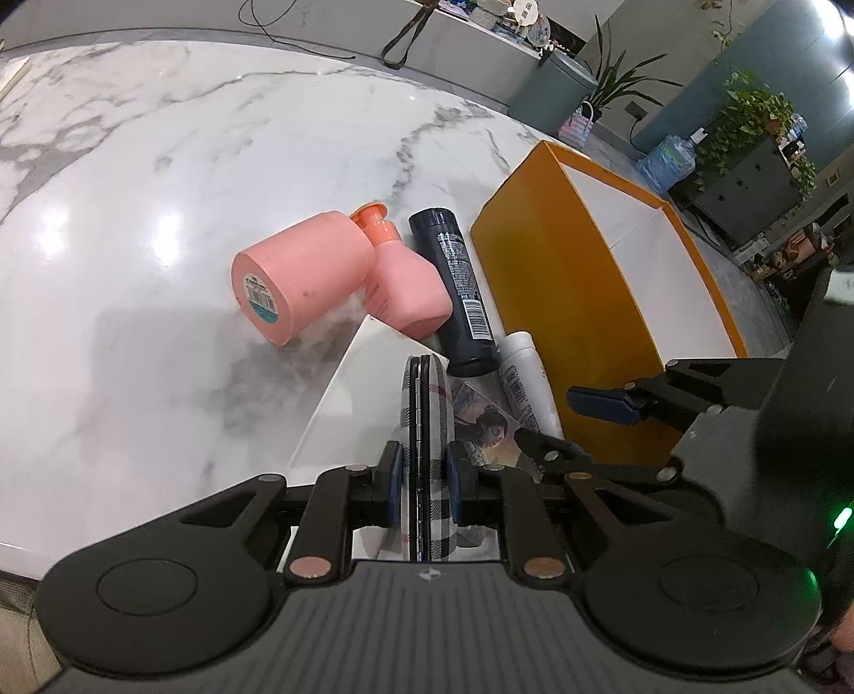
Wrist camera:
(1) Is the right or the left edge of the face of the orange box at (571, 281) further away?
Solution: left
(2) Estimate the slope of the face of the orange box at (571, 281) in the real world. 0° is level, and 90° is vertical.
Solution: 89 degrees
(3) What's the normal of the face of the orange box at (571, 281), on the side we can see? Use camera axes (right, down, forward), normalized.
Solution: (-0.87, -0.01, -0.48)
